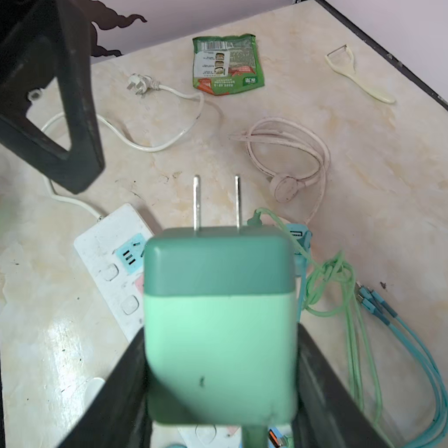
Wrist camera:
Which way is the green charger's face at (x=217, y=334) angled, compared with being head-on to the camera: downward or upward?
Down.
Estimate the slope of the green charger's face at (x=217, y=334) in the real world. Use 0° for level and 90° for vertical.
33°.
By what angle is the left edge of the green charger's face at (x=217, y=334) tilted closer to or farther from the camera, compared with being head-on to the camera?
Farther by 3°.
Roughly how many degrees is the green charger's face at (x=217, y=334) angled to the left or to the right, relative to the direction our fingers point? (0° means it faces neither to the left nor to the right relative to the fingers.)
Left by 3°.
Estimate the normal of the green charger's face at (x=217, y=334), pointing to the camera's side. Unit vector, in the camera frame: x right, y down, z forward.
(-0.02, 0.15, -0.99)
